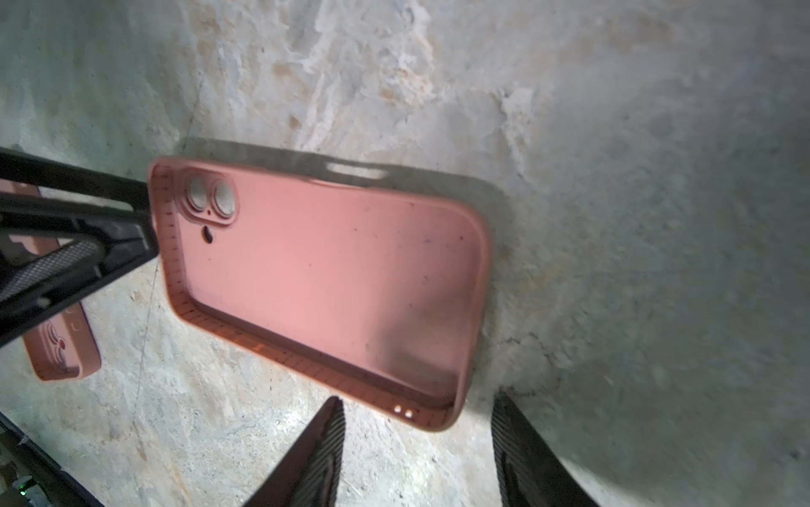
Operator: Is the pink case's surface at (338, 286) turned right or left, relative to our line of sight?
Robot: left
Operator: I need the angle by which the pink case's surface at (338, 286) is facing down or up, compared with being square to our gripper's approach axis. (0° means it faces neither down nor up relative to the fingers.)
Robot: up by 14 degrees
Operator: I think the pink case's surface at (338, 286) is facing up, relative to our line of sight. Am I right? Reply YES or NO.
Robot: NO
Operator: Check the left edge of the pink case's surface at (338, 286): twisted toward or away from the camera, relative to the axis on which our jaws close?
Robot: away from the camera
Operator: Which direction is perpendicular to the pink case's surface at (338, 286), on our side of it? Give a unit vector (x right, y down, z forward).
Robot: x=-0.39, y=0.22, z=-0.89
